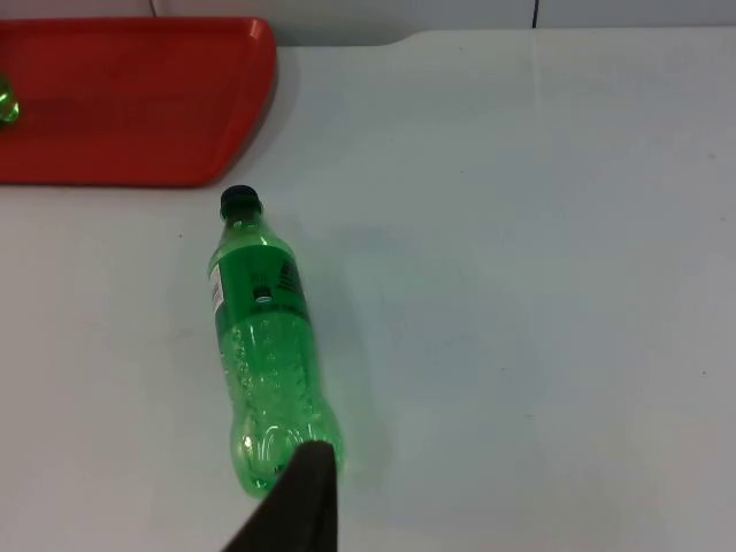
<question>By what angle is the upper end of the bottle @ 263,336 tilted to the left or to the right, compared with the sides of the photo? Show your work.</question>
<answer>Ends: upper 237,186; lower 288,490
Result: Left by 9°.</answer>
